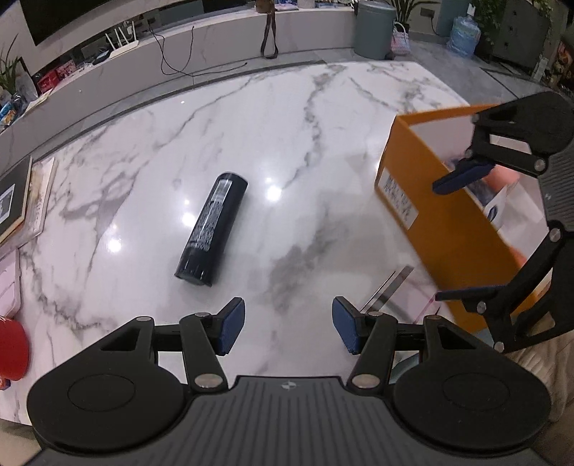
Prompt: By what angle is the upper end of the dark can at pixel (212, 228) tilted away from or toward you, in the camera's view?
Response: Away by 26°.

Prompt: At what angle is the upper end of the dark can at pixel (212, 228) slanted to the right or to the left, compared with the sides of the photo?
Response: Right by 21°.

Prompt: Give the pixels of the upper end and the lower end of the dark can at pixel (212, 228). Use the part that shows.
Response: (234, 173) and (193, 283)

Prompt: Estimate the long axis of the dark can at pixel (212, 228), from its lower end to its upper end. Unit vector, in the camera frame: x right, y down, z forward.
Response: (0.21, -0.86, 0.47)

